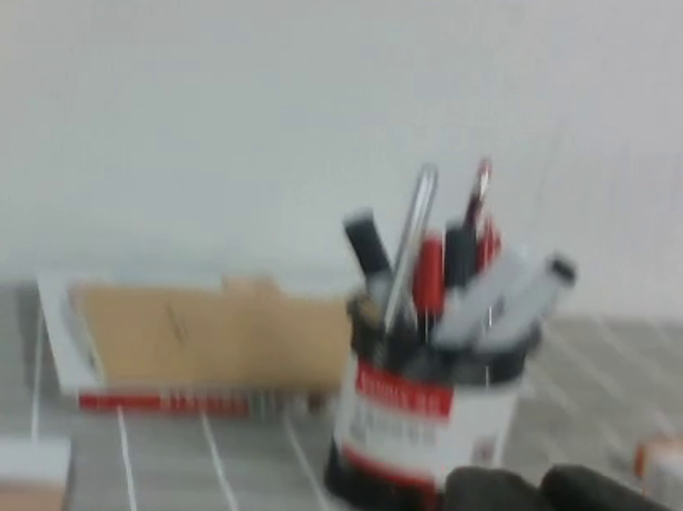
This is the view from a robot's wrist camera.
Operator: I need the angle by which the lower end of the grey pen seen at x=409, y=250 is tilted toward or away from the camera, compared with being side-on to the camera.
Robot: toward the camera by 6 deg
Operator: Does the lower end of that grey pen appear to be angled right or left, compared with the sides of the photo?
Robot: left
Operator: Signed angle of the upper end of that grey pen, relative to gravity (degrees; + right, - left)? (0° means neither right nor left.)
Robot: 4
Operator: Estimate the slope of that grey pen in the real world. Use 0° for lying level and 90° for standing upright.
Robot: 69 deg
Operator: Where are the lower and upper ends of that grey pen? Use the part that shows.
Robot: x=388, y=333 and x=430, y=165
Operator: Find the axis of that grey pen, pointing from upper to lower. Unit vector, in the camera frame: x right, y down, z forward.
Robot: (-0.22, 0.97, -0.08)
